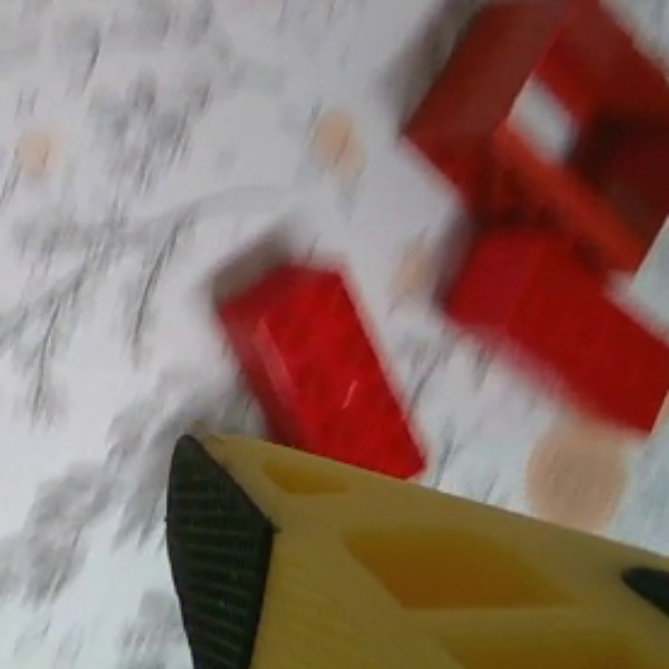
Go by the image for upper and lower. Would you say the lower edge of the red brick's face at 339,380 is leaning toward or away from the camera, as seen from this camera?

away

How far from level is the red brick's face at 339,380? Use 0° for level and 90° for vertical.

5°

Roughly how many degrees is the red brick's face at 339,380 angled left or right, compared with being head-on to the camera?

right by 36°

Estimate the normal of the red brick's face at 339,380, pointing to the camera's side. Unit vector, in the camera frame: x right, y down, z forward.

(0.58, 0.17, -0.80)

